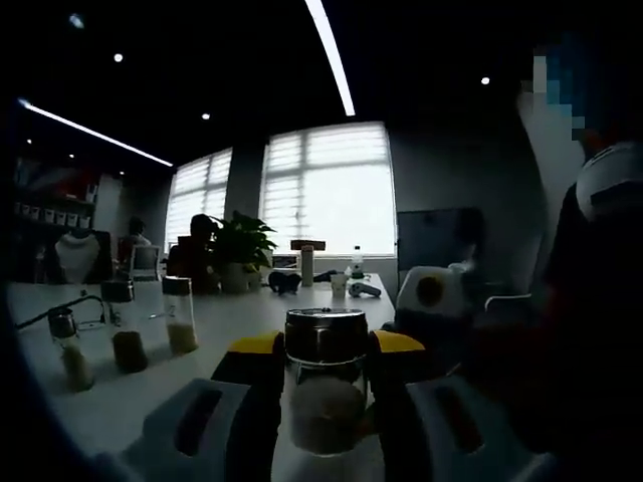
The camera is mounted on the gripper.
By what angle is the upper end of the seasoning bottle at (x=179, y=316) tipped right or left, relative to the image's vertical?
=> 6 degrees left
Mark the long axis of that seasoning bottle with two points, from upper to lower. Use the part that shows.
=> (x=177, y=277) and (x=185, y=354)
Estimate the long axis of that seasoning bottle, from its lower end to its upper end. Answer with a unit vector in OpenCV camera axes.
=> (0.03, -1.00, 0.07)
